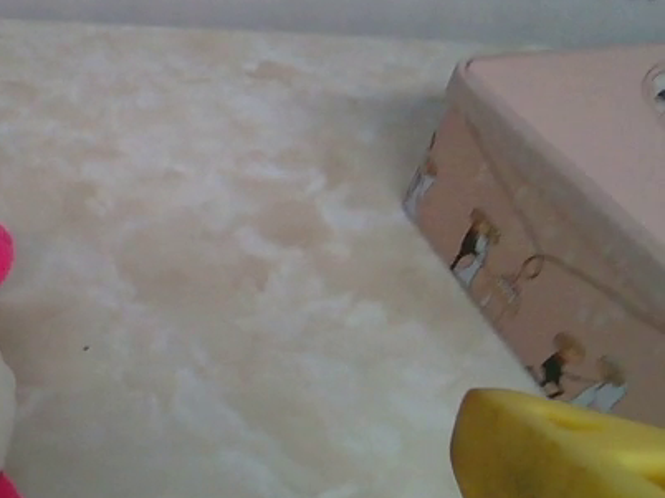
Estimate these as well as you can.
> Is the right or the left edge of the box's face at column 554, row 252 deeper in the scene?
The left edge
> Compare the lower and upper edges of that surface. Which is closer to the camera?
The upper edge
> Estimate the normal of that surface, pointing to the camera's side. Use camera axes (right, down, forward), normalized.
x=-0.88, y=0.16, z=-0.44
